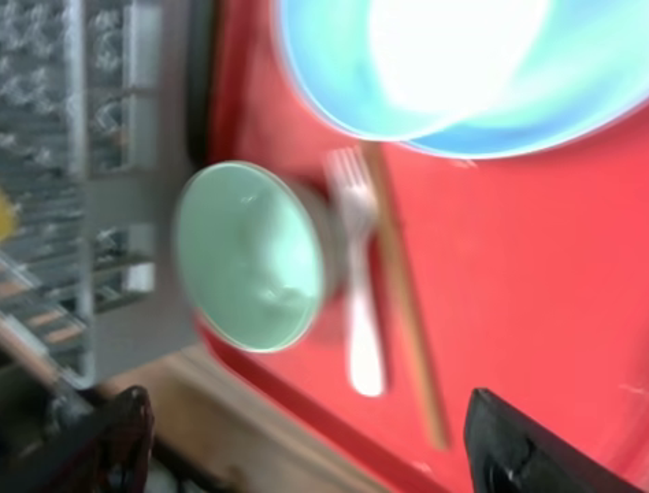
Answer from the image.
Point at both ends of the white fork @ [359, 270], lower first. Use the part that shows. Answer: [367, 396] and [351, 148]
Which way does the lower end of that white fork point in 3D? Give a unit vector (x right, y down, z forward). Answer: (0.08, 0.98, 0.20)
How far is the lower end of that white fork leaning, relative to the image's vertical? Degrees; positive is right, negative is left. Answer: 4
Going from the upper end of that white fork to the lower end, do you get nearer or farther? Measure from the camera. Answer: farther
